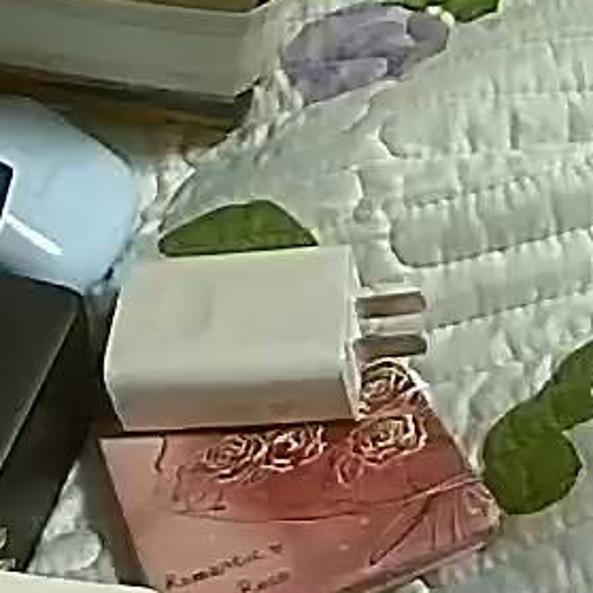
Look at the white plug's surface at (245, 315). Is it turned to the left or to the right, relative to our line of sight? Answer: Left
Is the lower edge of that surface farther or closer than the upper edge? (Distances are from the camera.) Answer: Closer
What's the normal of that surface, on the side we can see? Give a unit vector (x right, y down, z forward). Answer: [-0.14, -0.61, -0.78]
